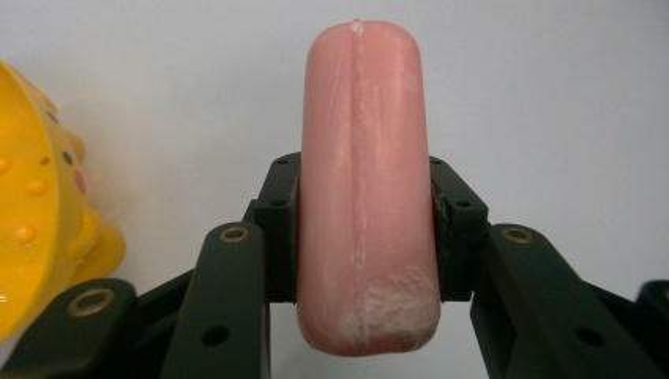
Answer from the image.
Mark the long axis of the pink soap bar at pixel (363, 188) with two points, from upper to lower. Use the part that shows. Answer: (360, 21) and (366, 355)
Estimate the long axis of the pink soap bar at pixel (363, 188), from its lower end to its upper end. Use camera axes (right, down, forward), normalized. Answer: [0.00, -0.97, 0.23]
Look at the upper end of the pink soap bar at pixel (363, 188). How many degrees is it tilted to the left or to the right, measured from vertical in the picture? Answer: 1° left
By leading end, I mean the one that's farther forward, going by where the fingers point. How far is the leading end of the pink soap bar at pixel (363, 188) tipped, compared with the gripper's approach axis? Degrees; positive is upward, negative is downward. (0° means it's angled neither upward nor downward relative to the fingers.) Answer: 59
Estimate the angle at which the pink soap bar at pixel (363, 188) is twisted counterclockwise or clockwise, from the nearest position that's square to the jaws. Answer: 0°
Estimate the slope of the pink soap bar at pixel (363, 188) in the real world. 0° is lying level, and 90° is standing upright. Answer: 6°
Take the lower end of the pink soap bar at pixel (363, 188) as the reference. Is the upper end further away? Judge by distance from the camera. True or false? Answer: true
